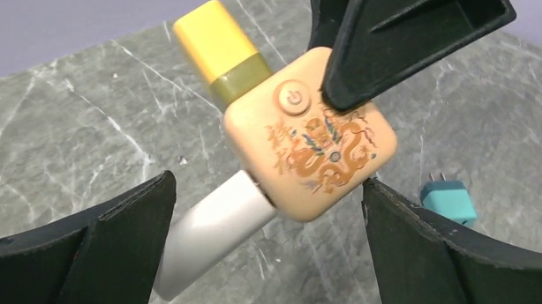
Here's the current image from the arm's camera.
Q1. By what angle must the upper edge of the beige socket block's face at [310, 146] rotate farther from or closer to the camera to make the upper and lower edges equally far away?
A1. turn it 4 degrees closer to the camera

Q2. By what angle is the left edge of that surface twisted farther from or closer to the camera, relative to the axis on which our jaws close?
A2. 8 degrees closer

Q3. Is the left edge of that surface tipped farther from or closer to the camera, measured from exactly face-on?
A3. closer

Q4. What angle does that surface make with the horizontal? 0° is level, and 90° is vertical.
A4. 37 degrees

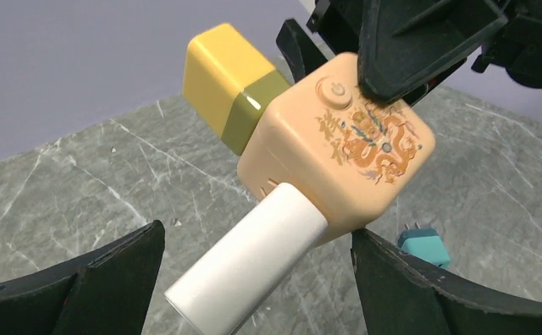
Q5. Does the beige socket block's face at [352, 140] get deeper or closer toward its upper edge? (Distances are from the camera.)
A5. deeper

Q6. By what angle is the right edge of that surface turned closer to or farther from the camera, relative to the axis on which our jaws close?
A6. 17 degrees farther

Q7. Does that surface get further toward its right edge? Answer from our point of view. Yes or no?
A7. yes

